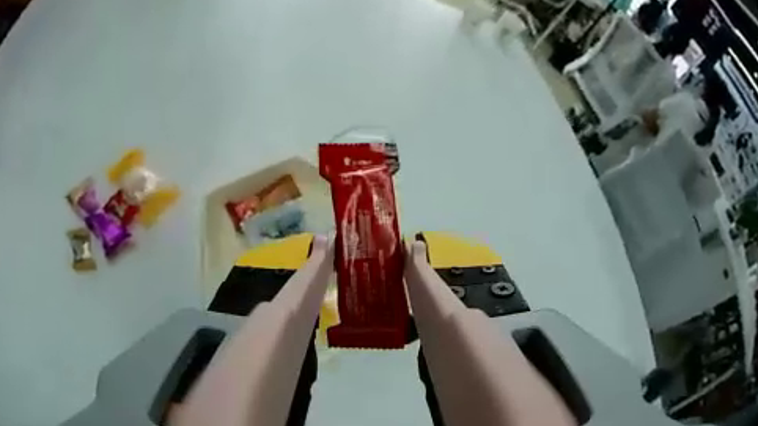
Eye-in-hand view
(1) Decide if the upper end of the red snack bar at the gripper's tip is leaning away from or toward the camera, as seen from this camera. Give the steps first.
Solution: Ends: upper (355, 141); lower (381, 349)
Axis, lower to upper (right, down, forward): [-0.13, -0.93, 0.34]
Result: Away.
